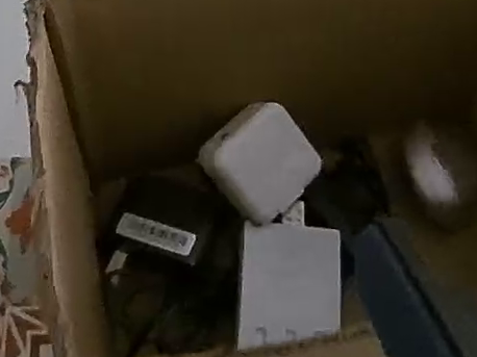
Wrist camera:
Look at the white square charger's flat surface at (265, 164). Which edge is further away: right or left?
Right.

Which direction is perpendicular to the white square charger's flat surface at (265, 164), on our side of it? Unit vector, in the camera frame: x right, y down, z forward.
x=0.32, y=0.00, z=-0.95

